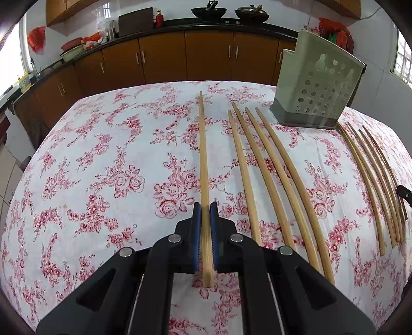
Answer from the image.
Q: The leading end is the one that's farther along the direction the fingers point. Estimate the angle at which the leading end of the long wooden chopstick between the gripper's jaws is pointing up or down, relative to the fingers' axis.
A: up by 35°
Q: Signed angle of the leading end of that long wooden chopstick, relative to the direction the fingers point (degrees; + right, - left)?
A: -2
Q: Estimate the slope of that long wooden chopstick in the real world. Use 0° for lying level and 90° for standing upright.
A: 1°
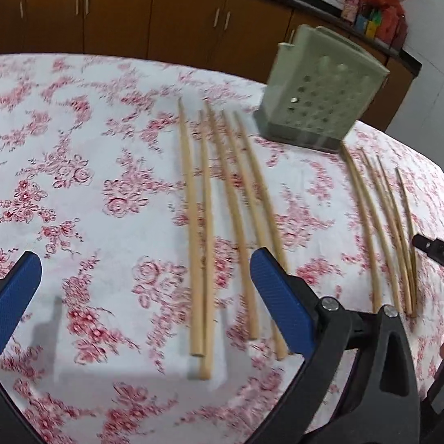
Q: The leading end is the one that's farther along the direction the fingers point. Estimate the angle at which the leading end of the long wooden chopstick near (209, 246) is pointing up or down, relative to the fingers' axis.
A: up by 34°
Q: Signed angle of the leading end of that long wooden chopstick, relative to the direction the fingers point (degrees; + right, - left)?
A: 7
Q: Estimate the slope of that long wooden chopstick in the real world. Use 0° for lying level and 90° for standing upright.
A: 0°
